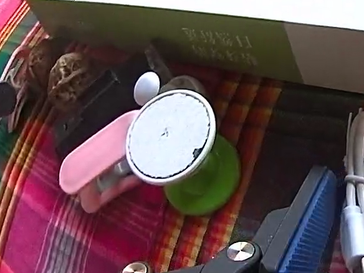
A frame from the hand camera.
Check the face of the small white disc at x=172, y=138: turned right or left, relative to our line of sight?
left
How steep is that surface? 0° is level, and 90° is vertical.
2°
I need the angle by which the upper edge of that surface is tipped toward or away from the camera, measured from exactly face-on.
away from the camera by 32°
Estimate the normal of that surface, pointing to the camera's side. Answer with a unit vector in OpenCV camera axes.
x=-0.42, y=-0.48, z=-0.77
